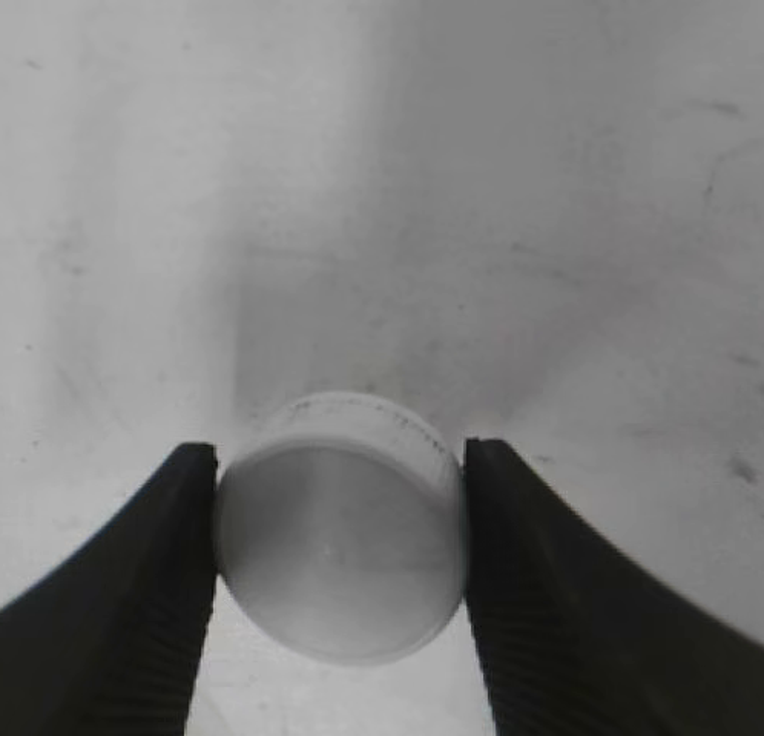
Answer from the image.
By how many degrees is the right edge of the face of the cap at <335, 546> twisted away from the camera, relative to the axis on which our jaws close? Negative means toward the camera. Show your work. Normal (right, down, forward): x=-0.13, y=0.26, z=-0.96
Line between the fingertips: x=1.00, y=-0.01, z=0.07
Result: -12
